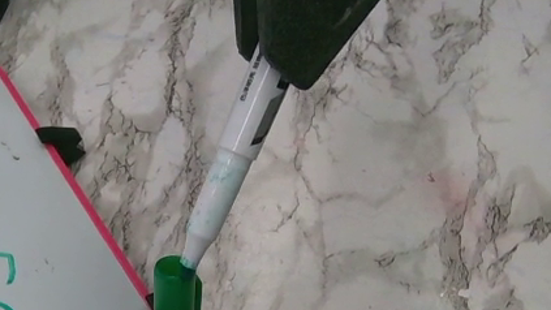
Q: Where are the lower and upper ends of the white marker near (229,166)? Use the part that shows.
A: (185,268) and (277,55)
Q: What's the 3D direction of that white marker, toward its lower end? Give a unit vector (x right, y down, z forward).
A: (-0.41, 0.91, 0.07)
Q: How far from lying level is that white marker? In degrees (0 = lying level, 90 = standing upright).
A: 34 degrees
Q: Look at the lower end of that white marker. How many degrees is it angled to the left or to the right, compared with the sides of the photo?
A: 23 degrees to the left
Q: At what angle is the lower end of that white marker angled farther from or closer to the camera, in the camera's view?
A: 7 degrees farther from the camera
